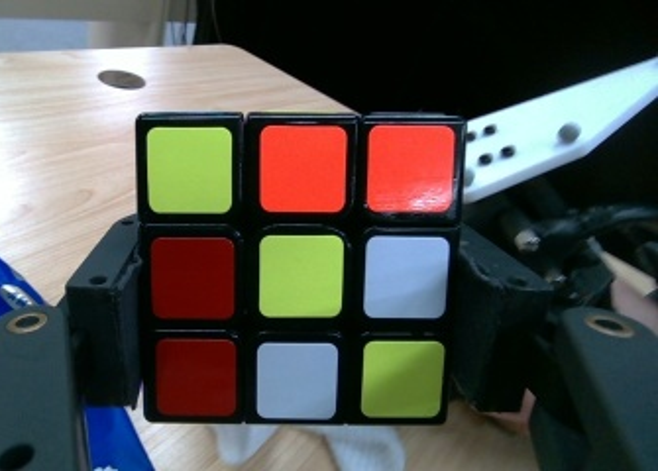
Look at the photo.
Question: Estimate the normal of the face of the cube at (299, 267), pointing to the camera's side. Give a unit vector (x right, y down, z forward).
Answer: x=0.16, y=0.08, z=-0.98

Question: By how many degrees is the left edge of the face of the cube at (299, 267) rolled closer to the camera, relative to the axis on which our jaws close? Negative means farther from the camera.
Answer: -2

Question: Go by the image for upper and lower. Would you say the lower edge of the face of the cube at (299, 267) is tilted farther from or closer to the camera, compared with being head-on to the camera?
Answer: farther from the camera

